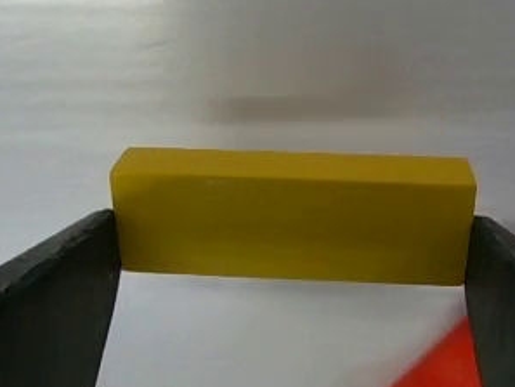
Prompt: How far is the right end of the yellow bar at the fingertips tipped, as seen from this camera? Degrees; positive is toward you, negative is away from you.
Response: 6

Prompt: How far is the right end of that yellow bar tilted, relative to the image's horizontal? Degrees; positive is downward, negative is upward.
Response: 1

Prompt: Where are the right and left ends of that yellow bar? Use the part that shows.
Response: (x=476, y=221) and (x=109, y=215)

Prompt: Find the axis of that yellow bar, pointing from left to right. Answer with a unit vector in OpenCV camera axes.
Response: (0.99, 0.02, -0.16)

